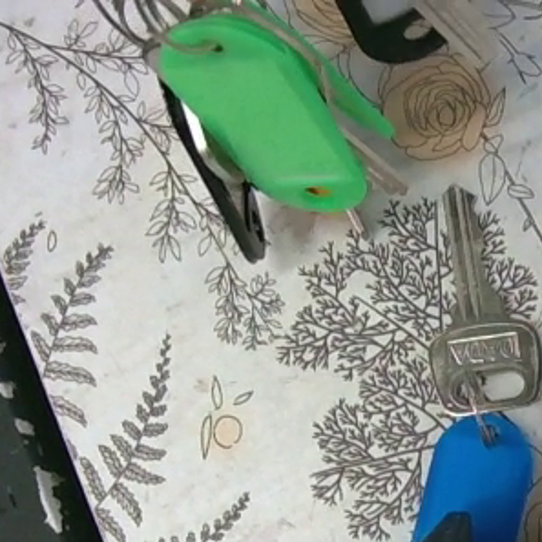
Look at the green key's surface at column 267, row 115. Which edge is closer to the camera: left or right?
the right edge
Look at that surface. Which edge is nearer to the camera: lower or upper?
the upper edge
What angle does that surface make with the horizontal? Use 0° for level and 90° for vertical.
73 deg
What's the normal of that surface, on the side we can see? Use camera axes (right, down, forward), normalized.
(-0.13, 0.81, -0.57)
